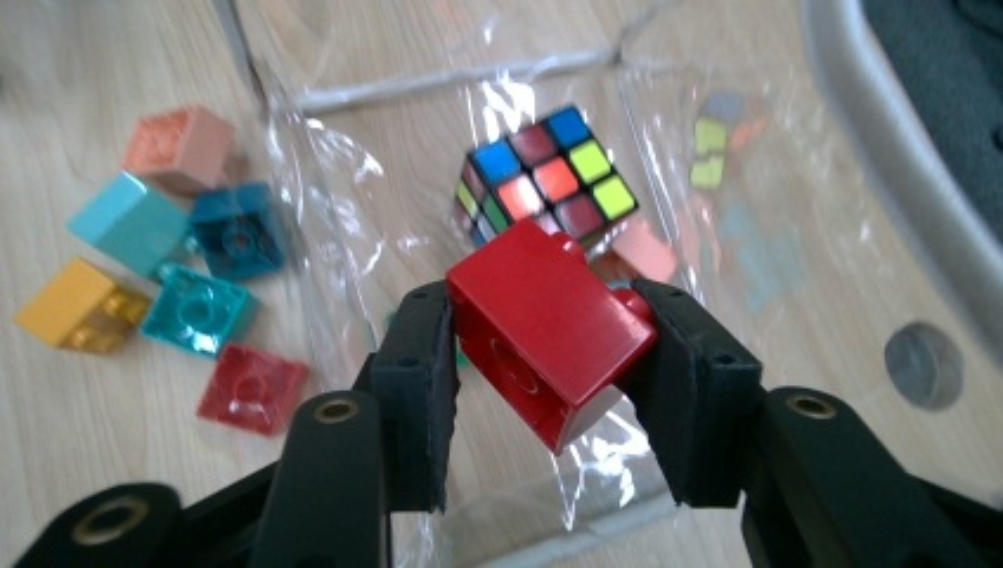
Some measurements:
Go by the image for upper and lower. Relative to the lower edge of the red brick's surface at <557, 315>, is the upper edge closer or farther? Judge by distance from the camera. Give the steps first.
Normal (right, down, forward): [0.02, -0.50, -0.87]
Result: Farther.

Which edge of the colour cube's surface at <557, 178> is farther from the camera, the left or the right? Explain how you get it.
Normal (right, down, forward): [0.20, -0.20, -0.96]
Result: Right.

